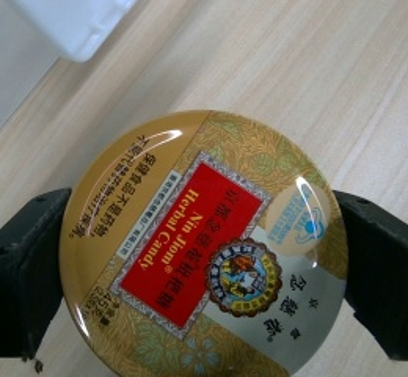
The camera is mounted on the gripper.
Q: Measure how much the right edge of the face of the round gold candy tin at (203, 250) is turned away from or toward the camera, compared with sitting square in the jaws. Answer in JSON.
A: {"direction": "away", "degrees": 1}
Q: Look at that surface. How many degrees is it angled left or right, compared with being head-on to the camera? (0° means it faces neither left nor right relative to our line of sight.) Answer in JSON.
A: {"direction": "right", "degrees": 7}
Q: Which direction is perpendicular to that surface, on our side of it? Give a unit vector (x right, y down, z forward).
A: (0.12, -0.10, -0.99)
